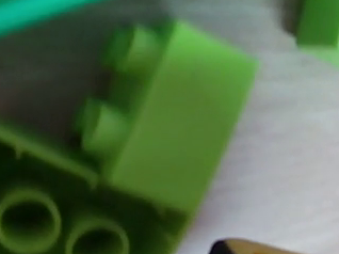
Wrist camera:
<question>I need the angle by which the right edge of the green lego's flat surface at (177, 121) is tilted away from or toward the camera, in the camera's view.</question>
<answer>22° away from the camera</answer>
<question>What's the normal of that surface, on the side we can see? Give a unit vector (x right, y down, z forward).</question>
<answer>(0.36, 0.18, -0.92)</answer>
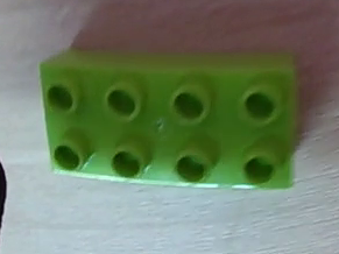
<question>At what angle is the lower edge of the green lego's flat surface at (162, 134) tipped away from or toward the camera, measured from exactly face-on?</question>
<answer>23° away from the camera</answer>
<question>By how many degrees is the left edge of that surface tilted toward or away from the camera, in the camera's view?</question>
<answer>15° away from the camera</answer>
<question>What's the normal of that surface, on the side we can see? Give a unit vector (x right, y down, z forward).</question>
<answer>(-0.22, 0.36, -0.91)</answer>
